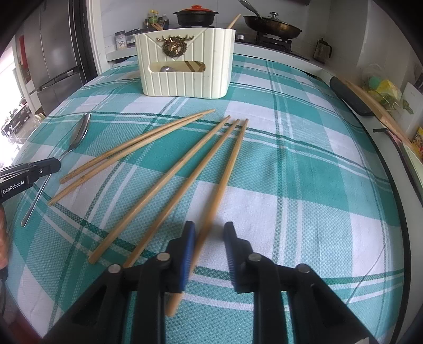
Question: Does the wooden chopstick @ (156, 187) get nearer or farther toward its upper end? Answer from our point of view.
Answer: Farther.

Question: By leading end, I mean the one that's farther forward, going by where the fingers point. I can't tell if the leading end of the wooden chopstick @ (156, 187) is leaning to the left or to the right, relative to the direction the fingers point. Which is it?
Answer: Right.

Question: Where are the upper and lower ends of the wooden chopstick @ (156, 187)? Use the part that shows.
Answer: (230, 117) and (90, 263)

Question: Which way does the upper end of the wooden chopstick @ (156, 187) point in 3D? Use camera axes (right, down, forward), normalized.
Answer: [0.56, -0.65, 0.52]

